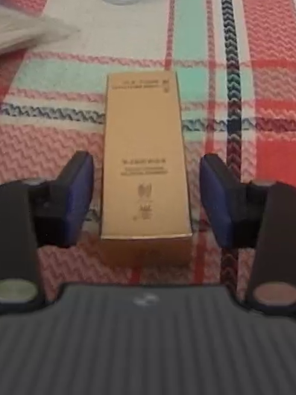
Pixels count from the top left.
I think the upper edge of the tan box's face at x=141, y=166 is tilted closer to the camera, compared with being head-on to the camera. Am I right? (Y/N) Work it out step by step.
Normal (right, down, forward): [-0.03, -0.53, -0.85]
Result: N
